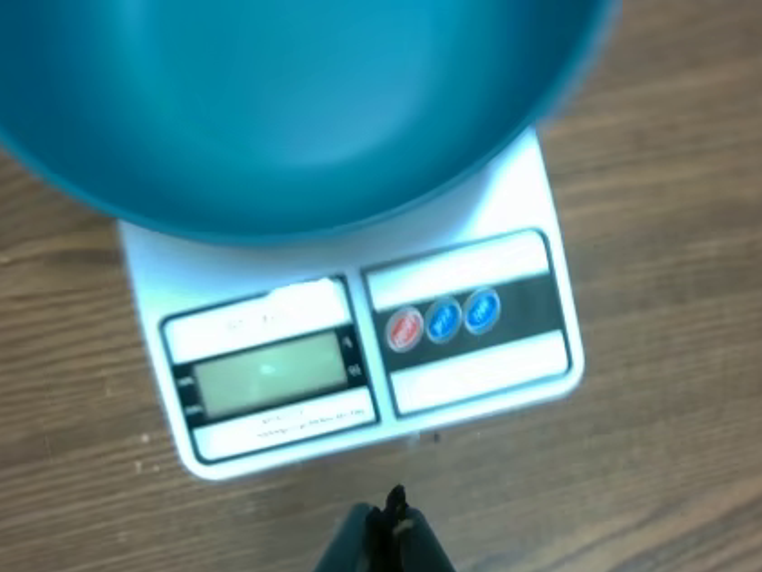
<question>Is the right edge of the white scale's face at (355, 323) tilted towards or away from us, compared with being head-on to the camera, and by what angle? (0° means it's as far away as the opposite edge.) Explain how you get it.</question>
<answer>Normal (right, down, forward): (0.04, 0.01, -1.00)
Result: 0°</answer>
